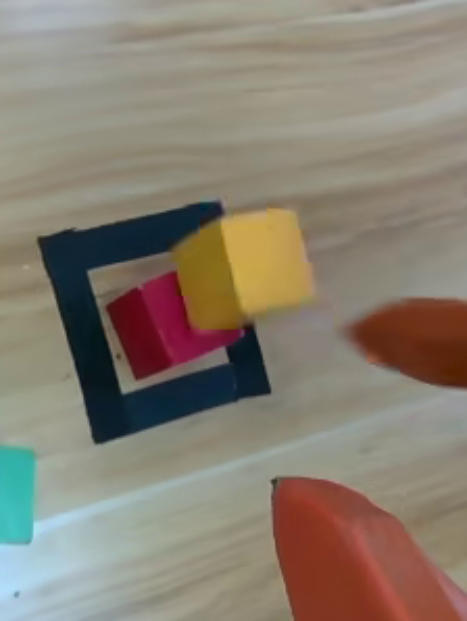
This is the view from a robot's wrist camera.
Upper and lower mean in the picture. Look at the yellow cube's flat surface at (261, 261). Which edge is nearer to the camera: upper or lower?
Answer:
the lower edge
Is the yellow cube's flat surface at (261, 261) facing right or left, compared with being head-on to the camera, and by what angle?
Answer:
right by 32°
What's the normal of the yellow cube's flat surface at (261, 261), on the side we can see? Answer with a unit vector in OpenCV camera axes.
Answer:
x=0.49, y=-0.19, z=-0.85
